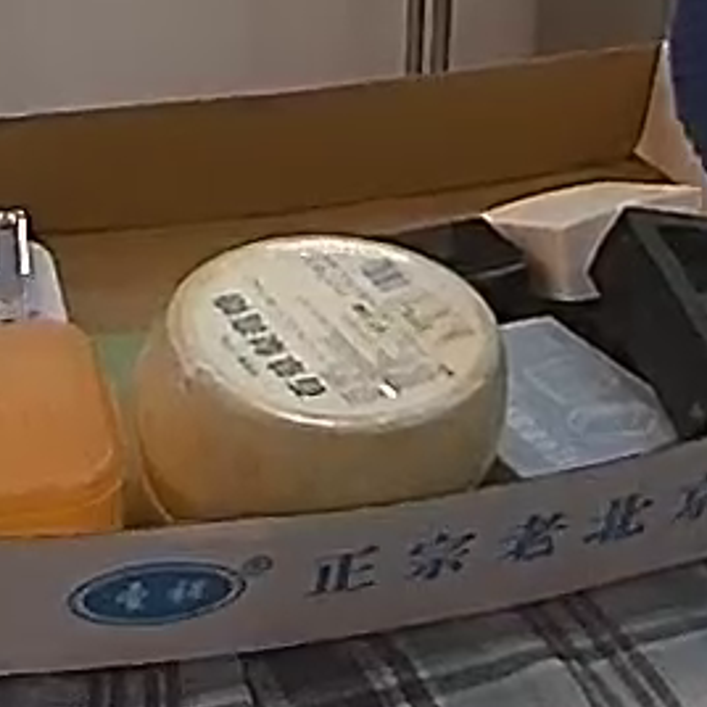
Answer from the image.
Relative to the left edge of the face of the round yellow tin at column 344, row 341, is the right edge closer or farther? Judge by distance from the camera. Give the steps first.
Normal (right, down, forward): x=0.13, y=-0.78, z=-0.62
Result: farther
